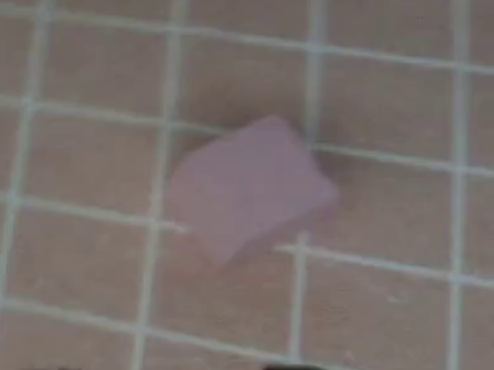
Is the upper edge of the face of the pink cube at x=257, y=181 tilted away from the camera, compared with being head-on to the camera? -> yes
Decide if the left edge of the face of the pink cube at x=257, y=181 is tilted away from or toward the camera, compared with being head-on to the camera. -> toward
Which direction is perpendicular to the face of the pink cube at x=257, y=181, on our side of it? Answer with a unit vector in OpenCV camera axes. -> x=0.22, y=-0.35, z=-0.91
